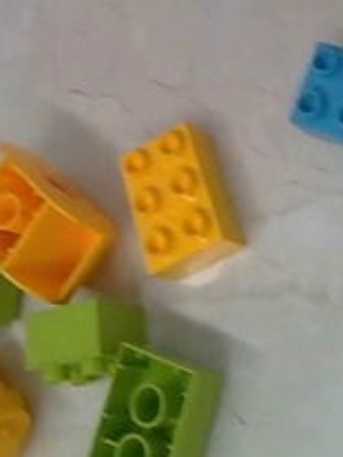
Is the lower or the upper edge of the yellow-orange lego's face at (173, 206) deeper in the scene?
Upper.
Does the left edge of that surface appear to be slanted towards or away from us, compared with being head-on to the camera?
Away.
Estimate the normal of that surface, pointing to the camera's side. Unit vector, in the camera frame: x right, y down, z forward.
x=-0.51, y=-0.16, z=-0.84
